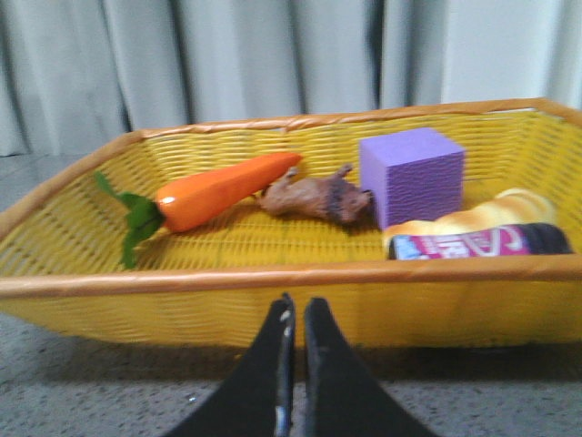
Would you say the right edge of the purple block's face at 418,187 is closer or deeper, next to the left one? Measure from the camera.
deeper

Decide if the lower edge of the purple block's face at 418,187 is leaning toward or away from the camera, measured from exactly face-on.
away from the camera

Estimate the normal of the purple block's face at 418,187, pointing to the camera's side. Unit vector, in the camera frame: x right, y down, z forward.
[0.16, 0.45, -0.88]

